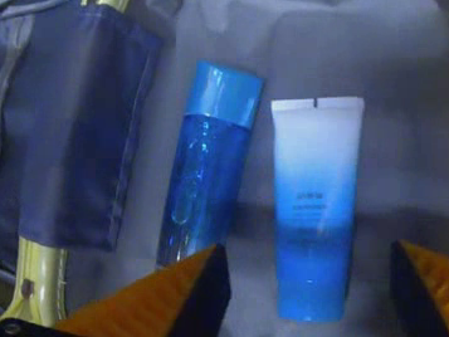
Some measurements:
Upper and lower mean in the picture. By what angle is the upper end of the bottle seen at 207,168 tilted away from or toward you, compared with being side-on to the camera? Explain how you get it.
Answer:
Ends: upper 234,67; lower 184,269
Axis, lower to upper (right, down, forward): x=0.22, y=-0.98, z=0.02
Result: 0 degrees.
